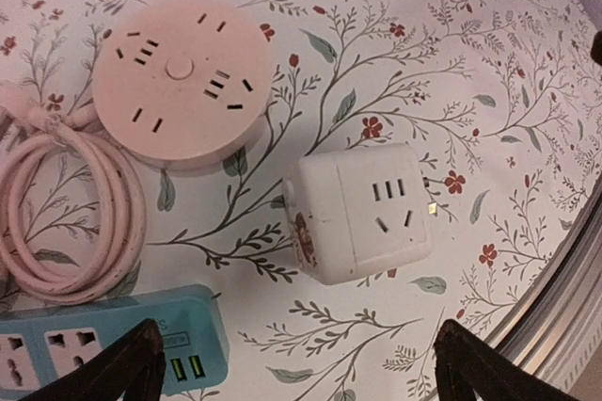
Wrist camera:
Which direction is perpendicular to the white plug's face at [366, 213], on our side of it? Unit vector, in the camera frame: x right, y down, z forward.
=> [0.21, -0.09, -0.97]
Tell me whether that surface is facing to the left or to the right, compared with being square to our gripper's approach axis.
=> to the right
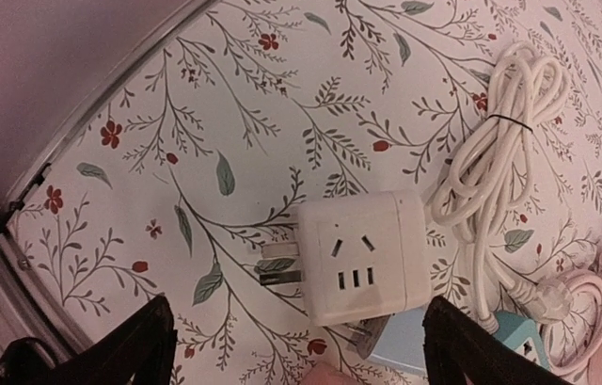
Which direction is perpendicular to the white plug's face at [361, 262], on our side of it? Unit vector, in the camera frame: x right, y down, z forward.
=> [0.06, -0.09, -0.99]
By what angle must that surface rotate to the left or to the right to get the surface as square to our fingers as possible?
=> turn it 4° to the left
